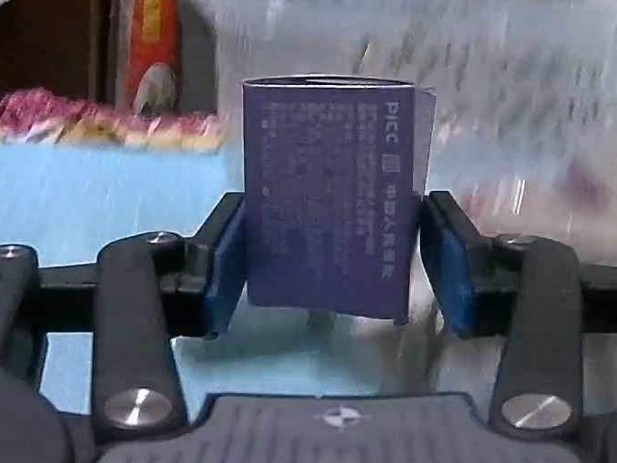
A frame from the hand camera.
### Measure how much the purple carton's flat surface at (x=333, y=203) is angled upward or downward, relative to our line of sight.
Down by 12°

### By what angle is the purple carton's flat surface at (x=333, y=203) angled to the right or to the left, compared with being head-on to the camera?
Left by 7°

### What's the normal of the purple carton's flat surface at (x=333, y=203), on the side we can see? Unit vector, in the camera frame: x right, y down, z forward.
x=-0.16, y=0.25, z=-0.95

